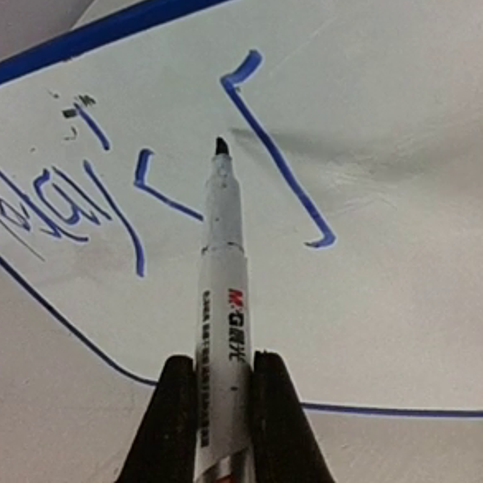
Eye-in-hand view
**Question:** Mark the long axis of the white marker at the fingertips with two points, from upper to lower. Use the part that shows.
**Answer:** (225, 139) and (221, 482)

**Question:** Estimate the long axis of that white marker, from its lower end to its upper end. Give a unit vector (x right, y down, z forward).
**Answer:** [-0.02, -0.69, 0.73]

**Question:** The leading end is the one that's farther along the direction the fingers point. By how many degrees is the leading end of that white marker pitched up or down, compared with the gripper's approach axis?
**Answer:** up by 2 deg

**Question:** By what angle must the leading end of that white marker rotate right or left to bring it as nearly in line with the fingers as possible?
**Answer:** 0 deg

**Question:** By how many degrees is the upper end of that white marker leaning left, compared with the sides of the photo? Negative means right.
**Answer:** -1

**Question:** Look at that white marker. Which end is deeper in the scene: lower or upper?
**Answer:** the upper end

